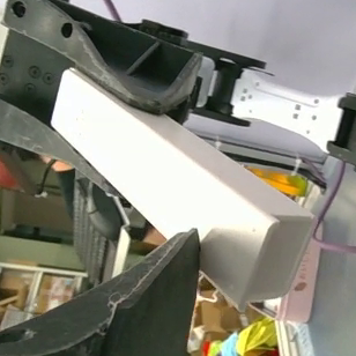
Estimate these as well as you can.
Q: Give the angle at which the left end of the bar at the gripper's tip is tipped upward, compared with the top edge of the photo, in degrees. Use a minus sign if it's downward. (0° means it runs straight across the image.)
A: 37
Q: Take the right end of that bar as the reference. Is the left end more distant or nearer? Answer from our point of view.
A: More distant.
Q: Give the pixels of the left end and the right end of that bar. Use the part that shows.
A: (51, 88) and (300, 272)
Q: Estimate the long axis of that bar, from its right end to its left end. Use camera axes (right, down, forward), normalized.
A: [-0.52, -0.39, 0.76]
